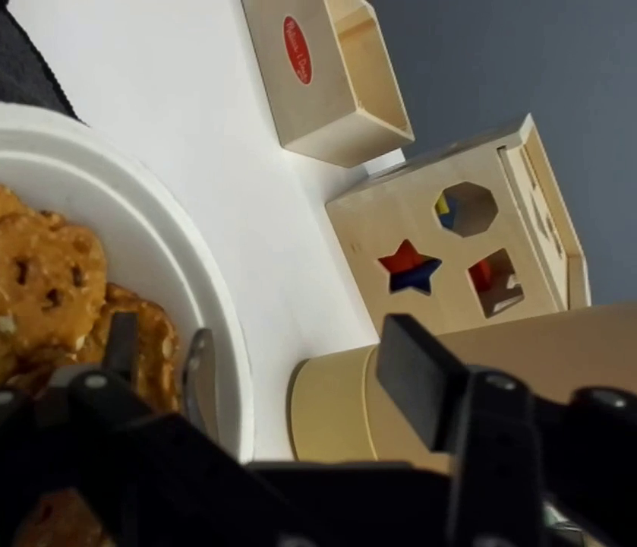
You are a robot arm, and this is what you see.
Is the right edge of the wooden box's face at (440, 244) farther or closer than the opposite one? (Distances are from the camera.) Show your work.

Normal (right, down, forward): (-0.33, 0.31, -0.89)
Result: Closer

